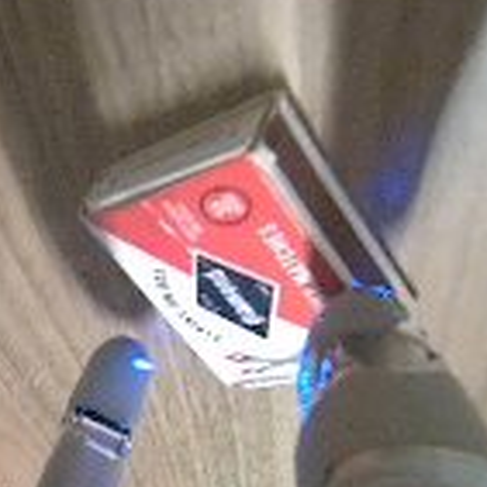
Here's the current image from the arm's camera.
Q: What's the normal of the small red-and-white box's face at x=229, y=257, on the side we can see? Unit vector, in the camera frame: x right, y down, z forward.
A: [-0.24, 0.72, -0.65]
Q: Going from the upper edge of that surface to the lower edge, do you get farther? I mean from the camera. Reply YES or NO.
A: YES
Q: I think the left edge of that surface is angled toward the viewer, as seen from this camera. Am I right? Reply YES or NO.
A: NO
